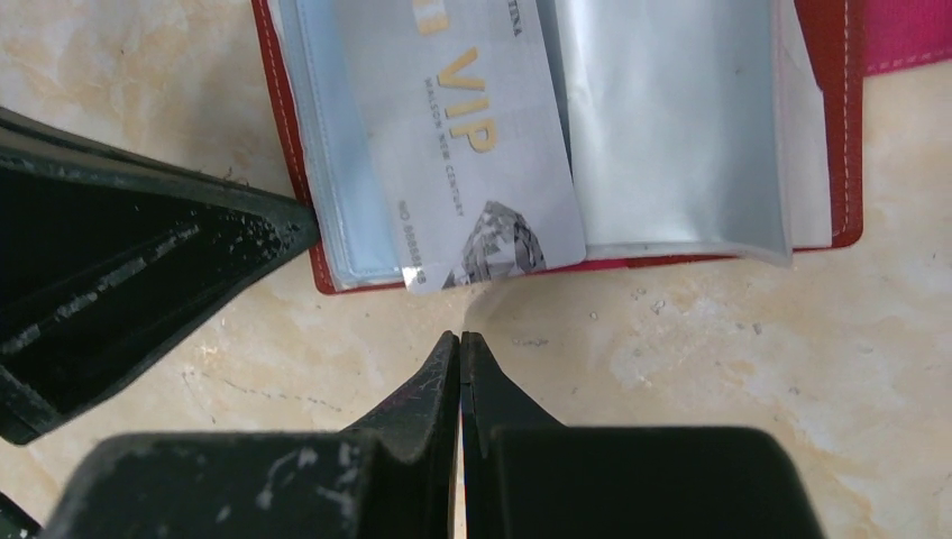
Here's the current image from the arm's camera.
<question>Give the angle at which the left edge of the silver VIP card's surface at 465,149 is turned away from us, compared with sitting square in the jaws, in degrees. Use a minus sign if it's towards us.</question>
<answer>10</answer>
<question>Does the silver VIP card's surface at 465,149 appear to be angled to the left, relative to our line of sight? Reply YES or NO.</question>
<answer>YES</answer>
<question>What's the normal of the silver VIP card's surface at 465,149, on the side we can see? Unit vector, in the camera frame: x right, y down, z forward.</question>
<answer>[-0.17, 0.23, -0.96]</answer>
